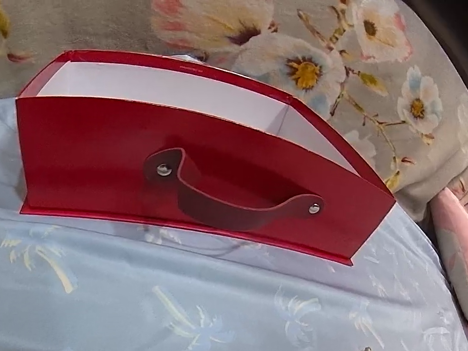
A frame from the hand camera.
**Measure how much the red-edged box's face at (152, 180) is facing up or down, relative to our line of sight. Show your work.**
Normal (right, down, forward): [0.25, 0.54, -0.81]
Result: down by 33 deg

